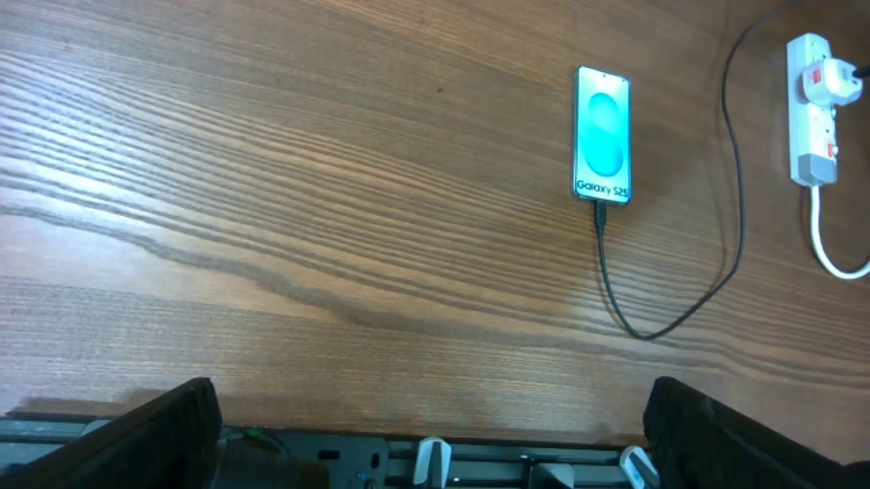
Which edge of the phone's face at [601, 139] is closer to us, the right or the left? The left edge
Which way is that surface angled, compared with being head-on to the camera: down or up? Up
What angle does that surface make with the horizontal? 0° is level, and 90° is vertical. 2°
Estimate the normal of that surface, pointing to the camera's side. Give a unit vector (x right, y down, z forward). [0.29, -0.12, -0.95]
